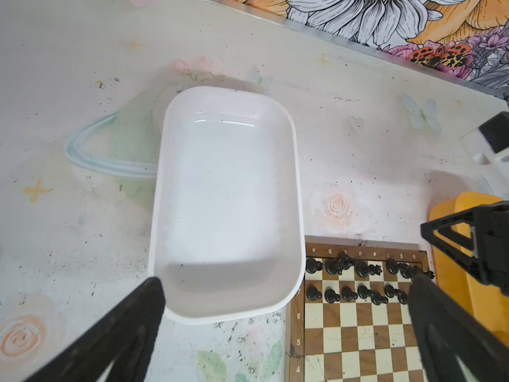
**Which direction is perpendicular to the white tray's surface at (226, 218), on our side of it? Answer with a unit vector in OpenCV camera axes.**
[0.23, -0.21, -0.95]

